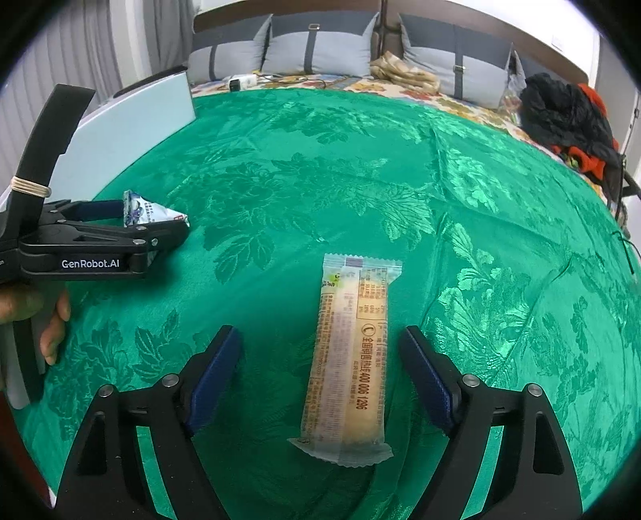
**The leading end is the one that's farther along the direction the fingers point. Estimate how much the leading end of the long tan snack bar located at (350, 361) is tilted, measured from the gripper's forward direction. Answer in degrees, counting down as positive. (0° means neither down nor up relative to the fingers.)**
-38

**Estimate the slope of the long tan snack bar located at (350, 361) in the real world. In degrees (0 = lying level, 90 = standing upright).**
0 degrees.

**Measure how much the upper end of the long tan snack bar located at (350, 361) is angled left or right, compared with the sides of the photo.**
Right by 6 degrees.

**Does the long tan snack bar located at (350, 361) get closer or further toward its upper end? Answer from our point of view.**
Further.

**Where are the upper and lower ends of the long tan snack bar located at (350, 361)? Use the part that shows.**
(358, 254) and (337, 466)

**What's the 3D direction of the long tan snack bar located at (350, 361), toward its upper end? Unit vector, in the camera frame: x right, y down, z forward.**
(0.13, -0.77, 0.62)

